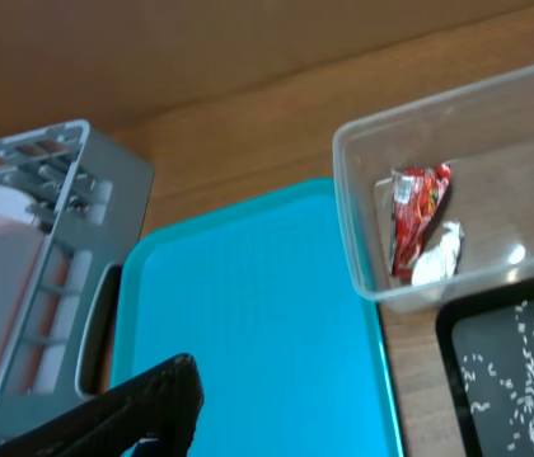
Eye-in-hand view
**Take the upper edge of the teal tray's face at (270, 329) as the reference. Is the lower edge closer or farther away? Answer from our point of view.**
closer

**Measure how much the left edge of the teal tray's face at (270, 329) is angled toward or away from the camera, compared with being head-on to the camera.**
29° away

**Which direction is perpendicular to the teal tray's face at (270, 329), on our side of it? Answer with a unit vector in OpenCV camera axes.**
(-0.48, -0.42, -0.77)

